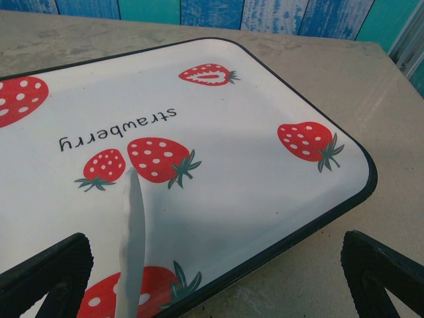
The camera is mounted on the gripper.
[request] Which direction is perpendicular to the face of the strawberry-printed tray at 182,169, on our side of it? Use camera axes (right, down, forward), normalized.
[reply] x=0.07, y=-0.63, z=-0.77
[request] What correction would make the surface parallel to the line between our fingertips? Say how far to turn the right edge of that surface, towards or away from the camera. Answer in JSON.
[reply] {"turn": "towards", "degrees": 5}
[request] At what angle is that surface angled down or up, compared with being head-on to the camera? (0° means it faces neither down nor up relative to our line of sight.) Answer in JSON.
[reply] {"direction": "up", "degrees": 37}
